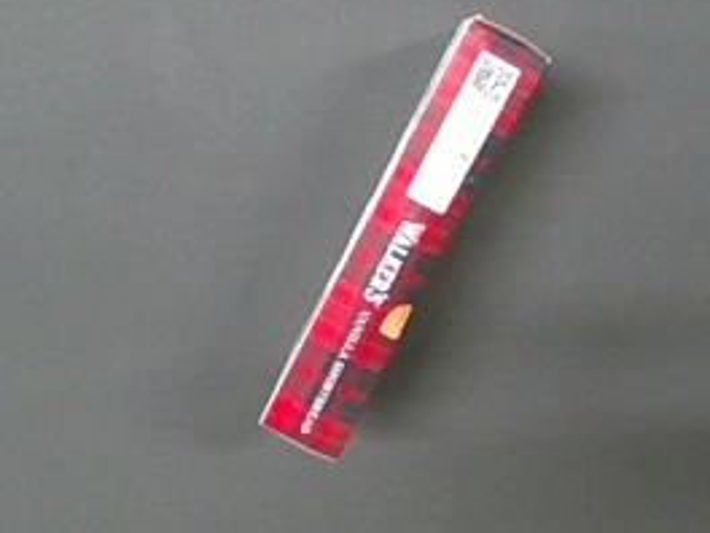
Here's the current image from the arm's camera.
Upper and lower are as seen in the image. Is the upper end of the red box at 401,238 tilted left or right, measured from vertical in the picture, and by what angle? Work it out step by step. Ends: upper 513,35; lower 289,441
Result: 29° right.
